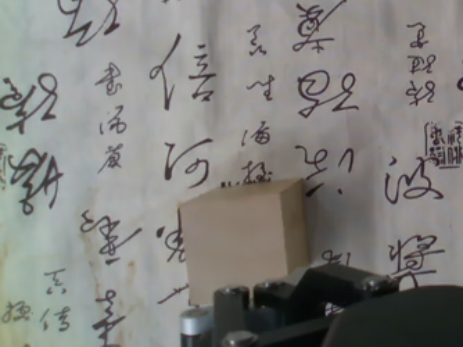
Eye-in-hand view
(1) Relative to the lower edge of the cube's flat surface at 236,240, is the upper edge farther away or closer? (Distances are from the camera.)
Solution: closer
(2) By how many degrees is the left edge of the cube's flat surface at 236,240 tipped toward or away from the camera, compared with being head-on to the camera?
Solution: away by 17 degrees
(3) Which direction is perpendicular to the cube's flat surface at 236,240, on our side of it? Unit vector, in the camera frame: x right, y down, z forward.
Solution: [-0.30, 0.10, -0.95]
